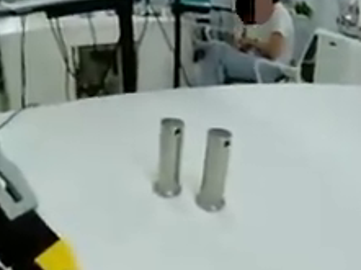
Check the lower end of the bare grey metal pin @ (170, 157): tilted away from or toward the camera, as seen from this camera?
away
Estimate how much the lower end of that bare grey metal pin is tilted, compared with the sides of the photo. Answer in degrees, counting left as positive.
5
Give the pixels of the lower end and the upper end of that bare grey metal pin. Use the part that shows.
(166, 197) and (173, 118)
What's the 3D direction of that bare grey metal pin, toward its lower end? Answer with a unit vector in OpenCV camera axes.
[-0.09, 0.92, 0.39]
